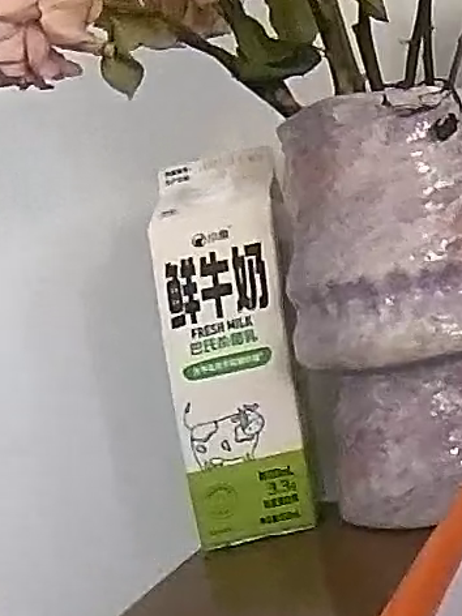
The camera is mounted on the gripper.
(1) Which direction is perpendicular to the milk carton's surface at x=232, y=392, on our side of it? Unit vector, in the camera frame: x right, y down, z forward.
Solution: x=-0.19, y=0.03, z=-0.98
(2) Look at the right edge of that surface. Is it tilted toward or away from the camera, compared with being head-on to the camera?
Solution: Toward.
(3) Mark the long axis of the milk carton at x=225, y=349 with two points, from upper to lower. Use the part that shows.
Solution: x=201, y=159 and x=261, y=539
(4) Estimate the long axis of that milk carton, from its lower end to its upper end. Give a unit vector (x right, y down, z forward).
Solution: x=-0.19, y=-0.98, z=0.02
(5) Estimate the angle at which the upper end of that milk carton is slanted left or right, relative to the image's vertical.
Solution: Left by 9°.
